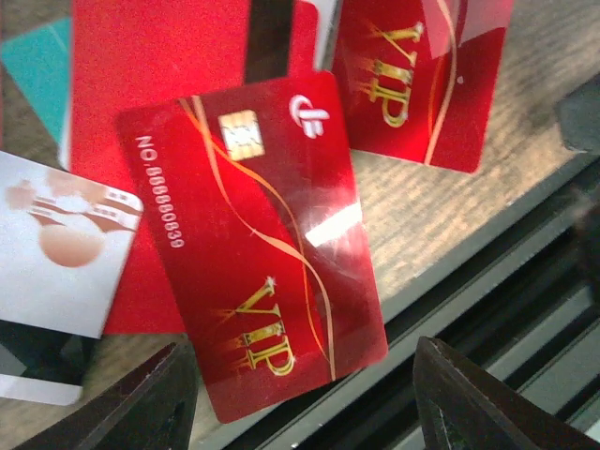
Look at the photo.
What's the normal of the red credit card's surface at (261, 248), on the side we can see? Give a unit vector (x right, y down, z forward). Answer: [0.29, 0.15, -0.94]
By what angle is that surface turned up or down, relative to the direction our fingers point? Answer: 15° up
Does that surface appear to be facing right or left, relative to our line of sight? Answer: Right
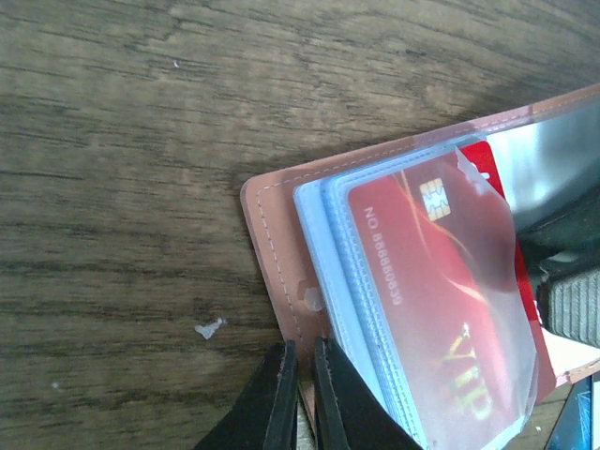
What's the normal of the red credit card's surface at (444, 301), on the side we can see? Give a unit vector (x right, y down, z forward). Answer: [0.35, -0.06, -0.93]
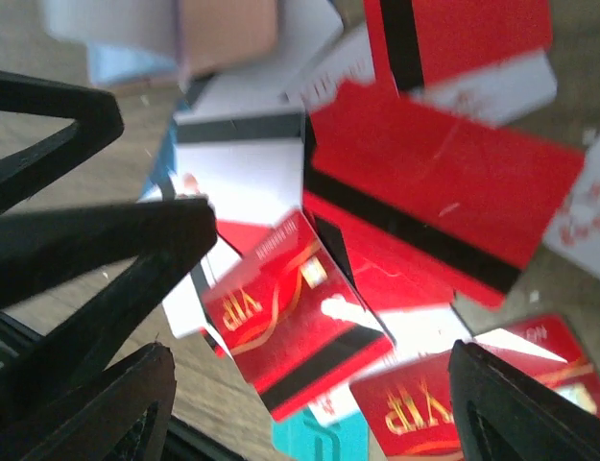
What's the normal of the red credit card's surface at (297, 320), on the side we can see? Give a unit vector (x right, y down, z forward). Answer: [-0.58, 0.13, -0.80]
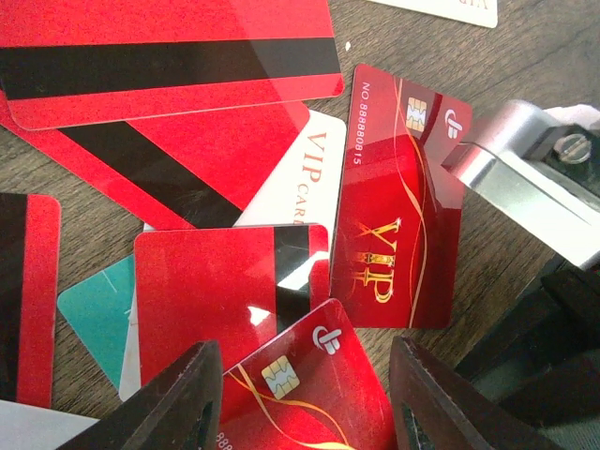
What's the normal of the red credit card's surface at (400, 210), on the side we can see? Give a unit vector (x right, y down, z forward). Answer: [0.43, 0.02, -0.90]
